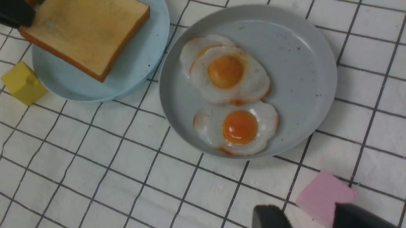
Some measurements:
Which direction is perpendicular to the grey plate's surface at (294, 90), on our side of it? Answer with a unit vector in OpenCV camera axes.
(-0.09, -0.42, -0.90)
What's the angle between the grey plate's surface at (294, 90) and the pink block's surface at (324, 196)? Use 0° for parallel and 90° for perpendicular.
5 deg
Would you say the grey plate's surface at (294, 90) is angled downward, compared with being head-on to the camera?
no
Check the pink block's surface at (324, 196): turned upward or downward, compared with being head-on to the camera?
upward
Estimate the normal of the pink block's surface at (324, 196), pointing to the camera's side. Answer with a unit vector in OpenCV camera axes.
(-0.17, -0.39, -0.90)
